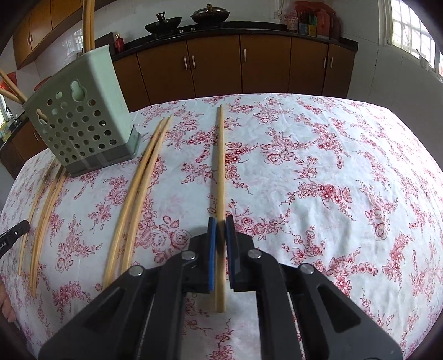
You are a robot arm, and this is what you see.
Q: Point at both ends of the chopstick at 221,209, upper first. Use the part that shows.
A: 221,105 and 220,312
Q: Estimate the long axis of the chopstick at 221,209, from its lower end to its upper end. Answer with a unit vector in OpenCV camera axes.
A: (0.00, -0.77, 0.64)
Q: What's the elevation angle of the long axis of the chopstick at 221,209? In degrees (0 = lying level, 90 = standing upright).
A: 0 degrees
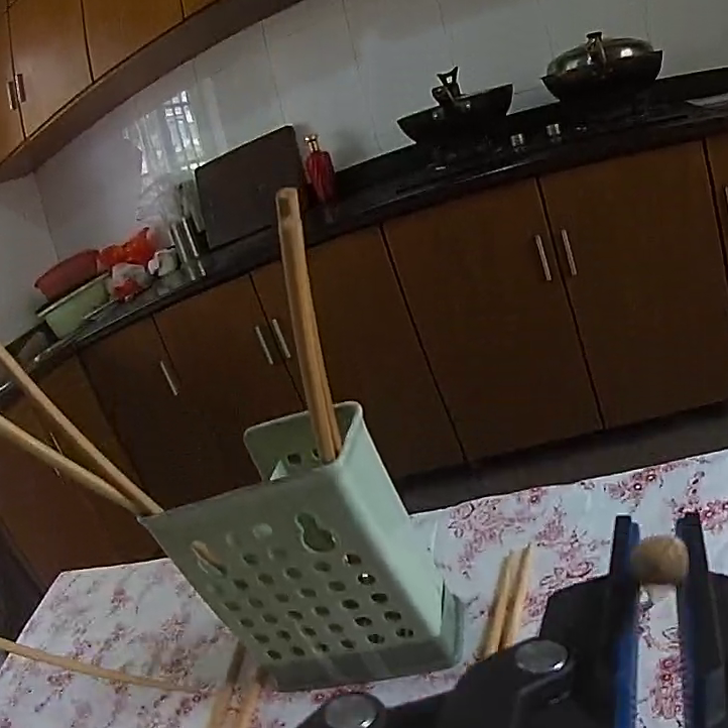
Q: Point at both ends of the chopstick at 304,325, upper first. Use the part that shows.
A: 285,188 and 334,460
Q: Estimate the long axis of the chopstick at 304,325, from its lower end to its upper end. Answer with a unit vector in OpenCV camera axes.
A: (-0.11, -0.76, -0.64)
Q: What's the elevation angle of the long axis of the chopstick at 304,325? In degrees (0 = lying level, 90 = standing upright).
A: 64 degrees
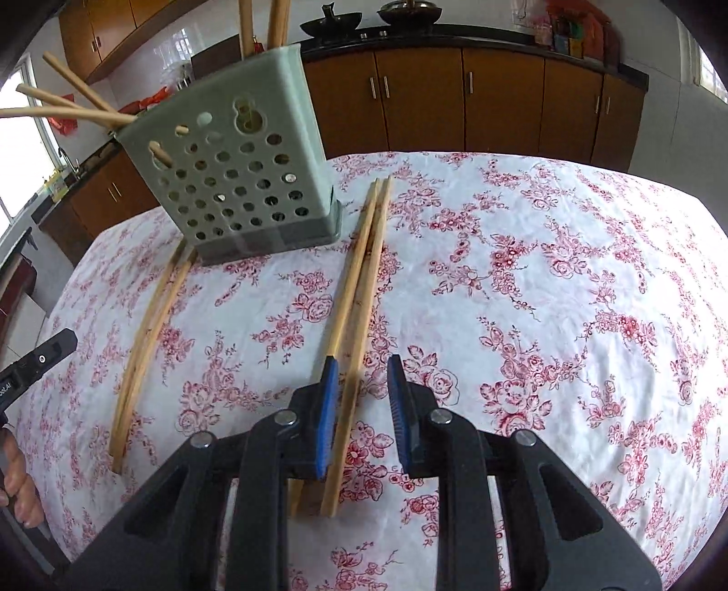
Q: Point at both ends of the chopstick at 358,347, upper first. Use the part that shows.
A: 389,176 and 327,516
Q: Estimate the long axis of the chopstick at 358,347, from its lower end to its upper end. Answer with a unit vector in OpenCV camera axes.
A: (0.16, -0.82, 0.56)
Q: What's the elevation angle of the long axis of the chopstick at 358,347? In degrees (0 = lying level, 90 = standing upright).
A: 2 degrees
